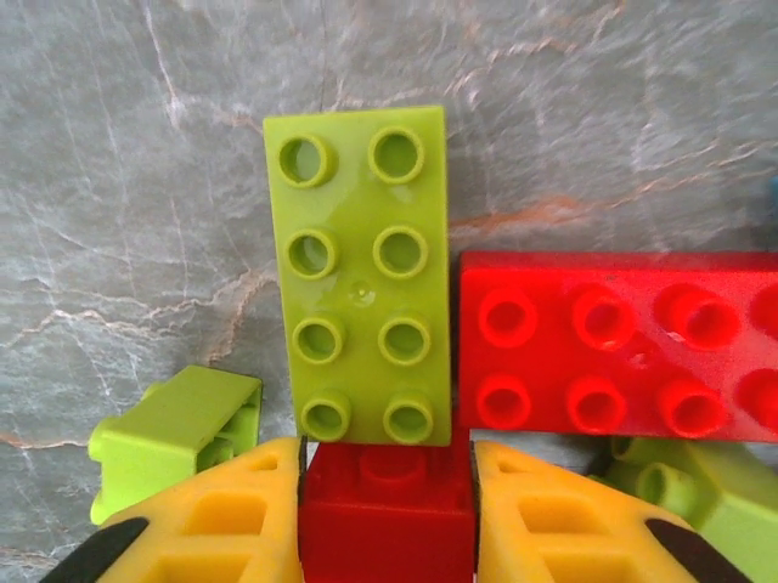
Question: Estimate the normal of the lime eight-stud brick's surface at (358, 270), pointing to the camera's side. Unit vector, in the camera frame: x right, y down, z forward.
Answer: x=-0.12, y=0.24, z=-0.96

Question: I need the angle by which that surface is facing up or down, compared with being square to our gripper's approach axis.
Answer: Up by 13 degrees

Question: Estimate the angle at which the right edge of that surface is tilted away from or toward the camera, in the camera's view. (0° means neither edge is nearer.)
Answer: Toward by 10 degrees

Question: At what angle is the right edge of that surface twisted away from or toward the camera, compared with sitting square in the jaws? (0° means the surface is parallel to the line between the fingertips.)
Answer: Toward by 6 degrees

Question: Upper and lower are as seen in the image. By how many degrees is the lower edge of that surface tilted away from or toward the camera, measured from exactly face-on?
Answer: Away by 11 degrees

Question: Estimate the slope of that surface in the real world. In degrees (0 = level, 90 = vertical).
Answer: 2 degrees

